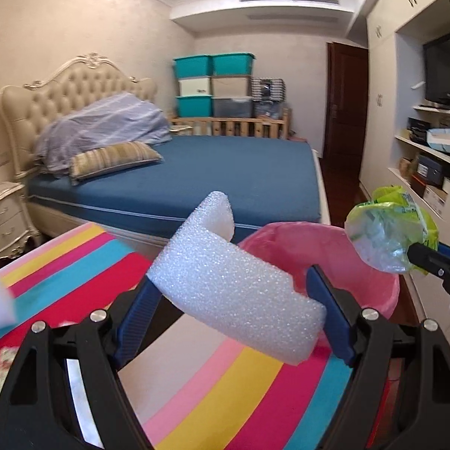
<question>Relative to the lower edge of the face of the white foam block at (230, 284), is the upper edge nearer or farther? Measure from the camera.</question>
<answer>Farther</answer>
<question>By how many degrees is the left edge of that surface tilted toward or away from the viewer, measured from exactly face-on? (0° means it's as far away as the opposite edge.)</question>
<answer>2° toward</answer>
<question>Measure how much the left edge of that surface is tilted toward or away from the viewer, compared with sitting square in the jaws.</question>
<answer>2° toward</answer>
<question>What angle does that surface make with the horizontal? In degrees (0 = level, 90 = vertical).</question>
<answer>30°</answer>
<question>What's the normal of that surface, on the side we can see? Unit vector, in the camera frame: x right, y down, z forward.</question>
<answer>x=0.01, y=-0.53, z=-0.85</answer>
